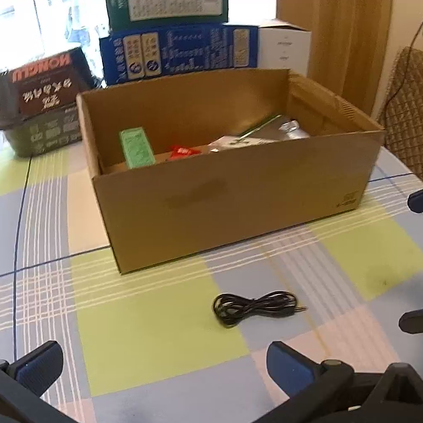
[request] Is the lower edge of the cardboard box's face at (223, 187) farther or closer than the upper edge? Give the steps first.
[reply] Normal (right, down, forward): [0.38, 0.65, -0.66]
Result: farther
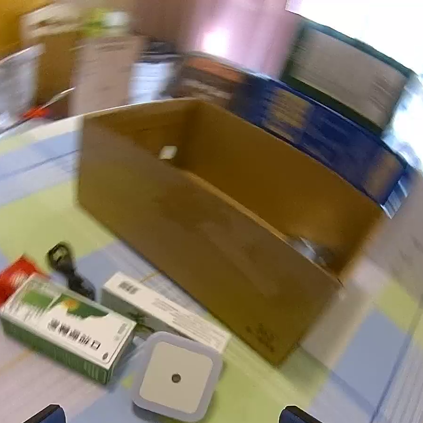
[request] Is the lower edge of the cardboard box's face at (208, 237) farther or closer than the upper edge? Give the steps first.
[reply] Normal (right, down, forward): [-0.59, 0.31, -0.75]
Result: farther
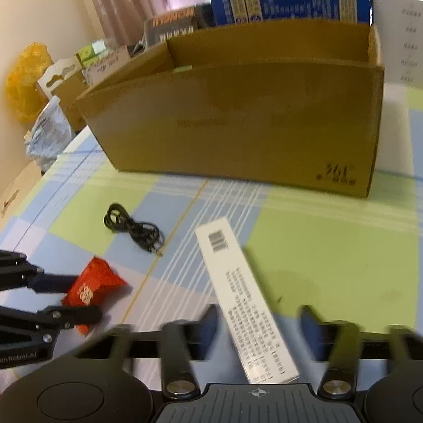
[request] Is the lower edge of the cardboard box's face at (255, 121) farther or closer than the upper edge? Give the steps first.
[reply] Normal (right, down, forward): [-0.41, 0.76, -0.51]
Result: farther
